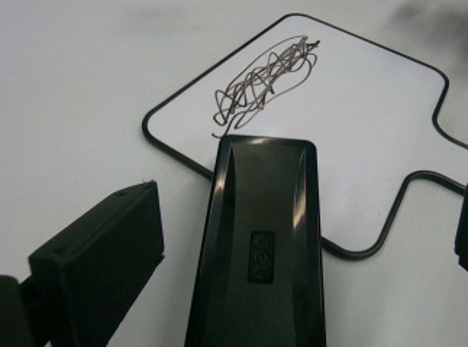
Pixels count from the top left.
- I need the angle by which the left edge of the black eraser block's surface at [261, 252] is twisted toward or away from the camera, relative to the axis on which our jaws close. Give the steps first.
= Normal (right, down, forward): [-0.02, -0.56, -0.83]
Line between the fingertips: [0.99, 0.00, -0.15]
Result: 6° toward
